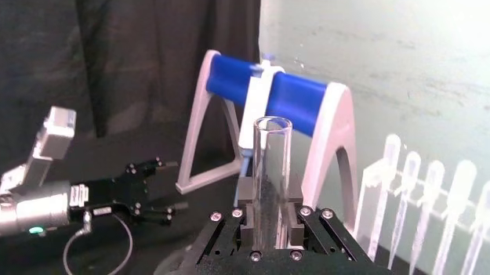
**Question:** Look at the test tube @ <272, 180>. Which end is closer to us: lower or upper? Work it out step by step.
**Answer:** Ends: upper <274, 116>; lower <269, 251>
Axis, lower to upper (right, down, forward): [0.01, -0.93, -0.36]
Result: Upper.

